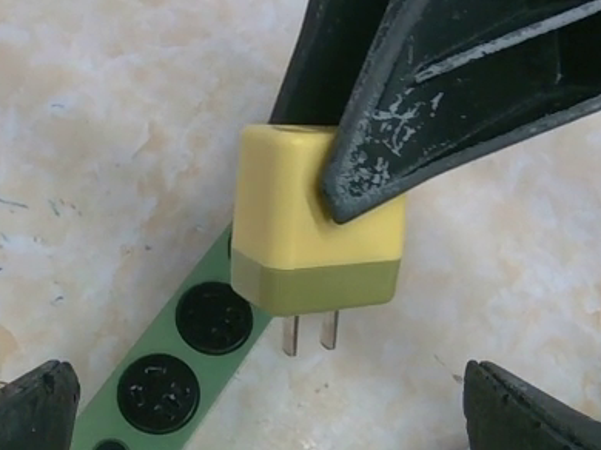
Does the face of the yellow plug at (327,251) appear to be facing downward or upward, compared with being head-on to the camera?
Down
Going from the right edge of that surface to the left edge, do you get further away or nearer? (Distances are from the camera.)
Nearer
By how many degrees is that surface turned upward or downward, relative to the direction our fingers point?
Up by 30 degrees
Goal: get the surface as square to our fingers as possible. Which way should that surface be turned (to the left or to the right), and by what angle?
Turn it left by 28 degrees
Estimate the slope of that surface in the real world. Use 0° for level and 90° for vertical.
41 degrees
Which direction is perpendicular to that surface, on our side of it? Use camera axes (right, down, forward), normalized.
(0.46, 0.23, -0.86)
